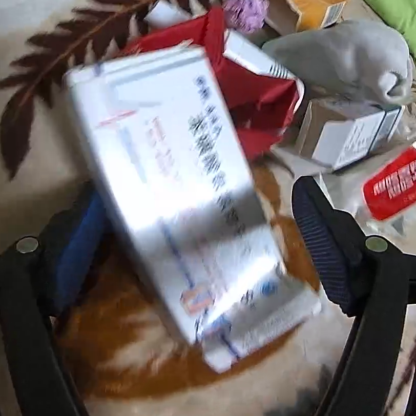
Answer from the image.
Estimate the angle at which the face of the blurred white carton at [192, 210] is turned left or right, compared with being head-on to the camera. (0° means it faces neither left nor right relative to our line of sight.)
25° right
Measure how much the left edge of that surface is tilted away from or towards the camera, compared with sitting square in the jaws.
26° towards the camera
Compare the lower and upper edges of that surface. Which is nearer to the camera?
The upper edge
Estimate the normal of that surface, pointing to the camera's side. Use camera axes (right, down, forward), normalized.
x=0.46, y=0.13, z=-0.88
